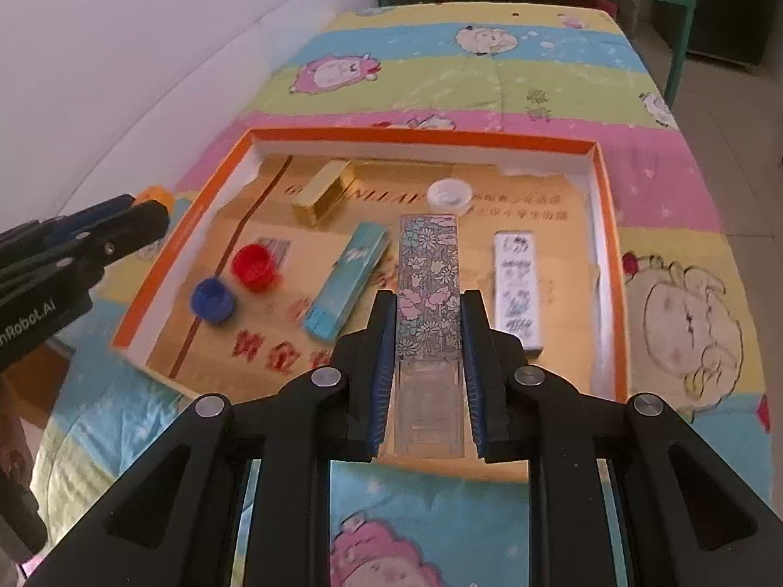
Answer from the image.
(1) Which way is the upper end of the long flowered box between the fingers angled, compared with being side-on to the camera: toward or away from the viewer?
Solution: away from the viewer
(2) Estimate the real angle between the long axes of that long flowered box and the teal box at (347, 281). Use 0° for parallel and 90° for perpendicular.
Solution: 24 deg
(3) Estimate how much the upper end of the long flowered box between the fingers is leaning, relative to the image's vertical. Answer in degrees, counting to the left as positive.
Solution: 1
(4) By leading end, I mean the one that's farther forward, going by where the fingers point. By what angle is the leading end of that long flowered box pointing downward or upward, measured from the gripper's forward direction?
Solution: 44 deg upward
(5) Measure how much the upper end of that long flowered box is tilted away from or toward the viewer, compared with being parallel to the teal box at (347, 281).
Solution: 5 deg toward the viewer
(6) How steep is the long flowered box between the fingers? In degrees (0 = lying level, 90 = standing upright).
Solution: 13 deg
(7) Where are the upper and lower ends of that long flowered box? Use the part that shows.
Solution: (427, 215) and (430, 459)
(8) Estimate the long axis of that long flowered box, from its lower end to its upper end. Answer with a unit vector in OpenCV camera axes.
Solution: (0.03, -0.95, 0.30)
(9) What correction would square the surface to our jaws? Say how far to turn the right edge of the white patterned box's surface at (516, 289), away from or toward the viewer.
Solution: turn it 7 deg away from the viewer
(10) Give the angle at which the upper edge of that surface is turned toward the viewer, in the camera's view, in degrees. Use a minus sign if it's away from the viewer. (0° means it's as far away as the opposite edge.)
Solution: -28
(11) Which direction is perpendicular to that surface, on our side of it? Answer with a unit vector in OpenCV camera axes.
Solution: (-0.20, -0.46, -0.87)
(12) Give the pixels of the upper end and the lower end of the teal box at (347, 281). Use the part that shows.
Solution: (380, 223) and (314, 339)
